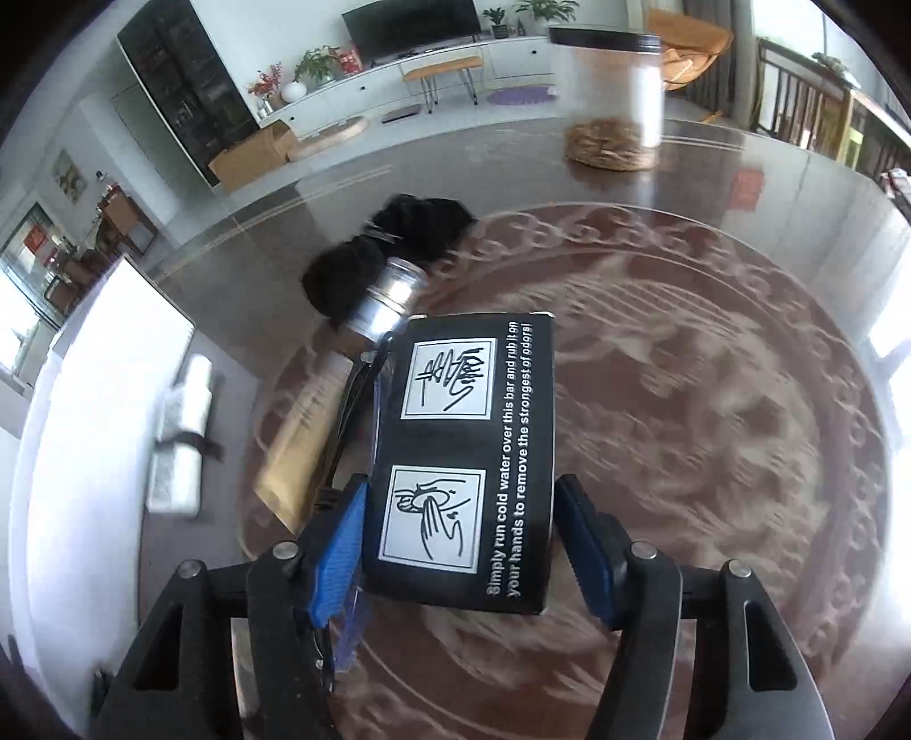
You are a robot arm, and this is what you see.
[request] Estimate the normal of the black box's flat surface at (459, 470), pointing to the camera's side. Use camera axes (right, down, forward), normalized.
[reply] x=-0.18, y=-0.43, z=-0.88
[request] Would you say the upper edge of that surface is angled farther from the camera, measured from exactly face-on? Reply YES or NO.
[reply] YES
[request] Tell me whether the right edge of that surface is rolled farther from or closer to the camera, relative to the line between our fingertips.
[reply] Closer to the camera.
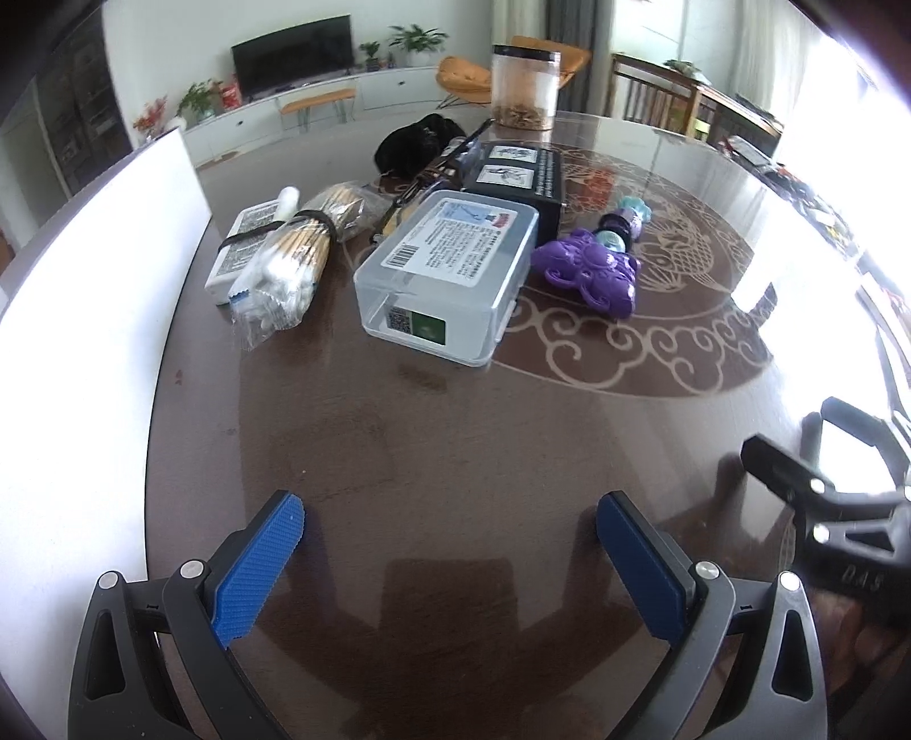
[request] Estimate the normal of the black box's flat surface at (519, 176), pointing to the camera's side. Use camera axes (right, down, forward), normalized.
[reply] x=0.01, y=-0.57, z=-0.82
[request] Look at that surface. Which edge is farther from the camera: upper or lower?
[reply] The upper edge.
